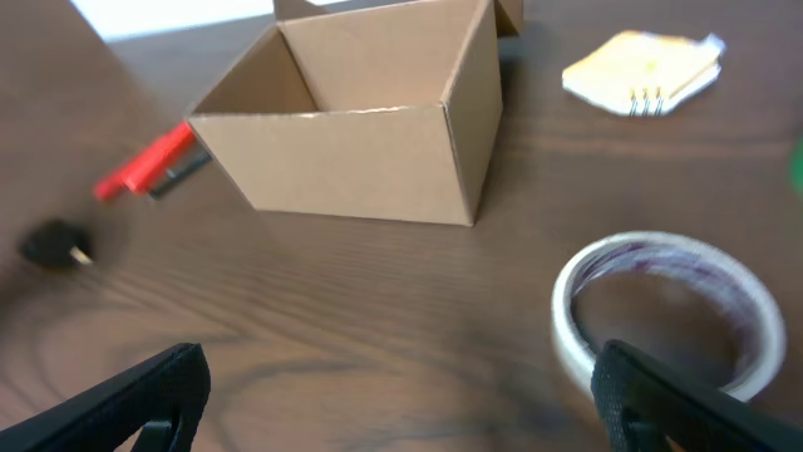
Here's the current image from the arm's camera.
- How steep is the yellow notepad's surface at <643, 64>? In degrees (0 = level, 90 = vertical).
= 1 degree.
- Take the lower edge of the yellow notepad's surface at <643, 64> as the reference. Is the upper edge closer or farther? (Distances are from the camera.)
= Farther.
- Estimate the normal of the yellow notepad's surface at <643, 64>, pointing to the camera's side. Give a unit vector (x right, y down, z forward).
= (-0.27, -0.62, -0.74)
